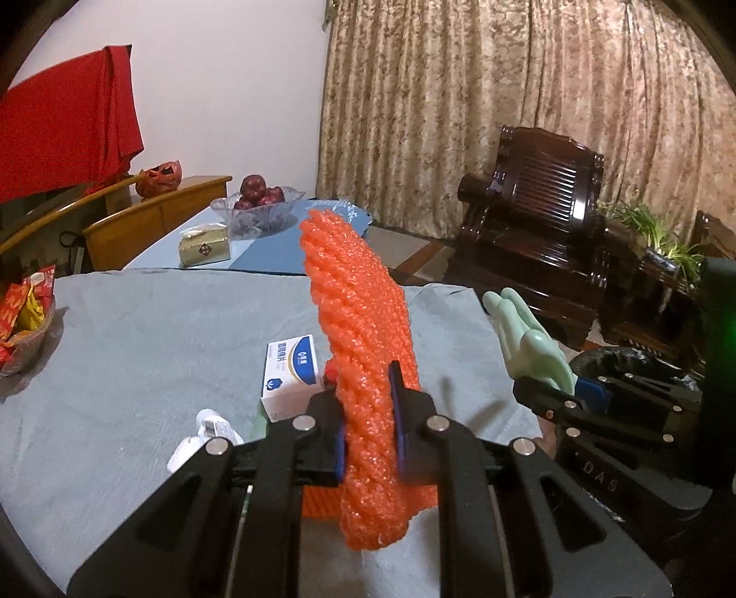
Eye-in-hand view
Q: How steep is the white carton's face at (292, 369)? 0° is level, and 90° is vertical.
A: 16 degrees.
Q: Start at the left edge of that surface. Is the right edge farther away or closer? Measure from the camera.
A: Closer.
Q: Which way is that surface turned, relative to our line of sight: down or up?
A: Up.
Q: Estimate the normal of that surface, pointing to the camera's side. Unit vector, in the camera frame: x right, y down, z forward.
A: [-0.14, -0.92, -0.36]
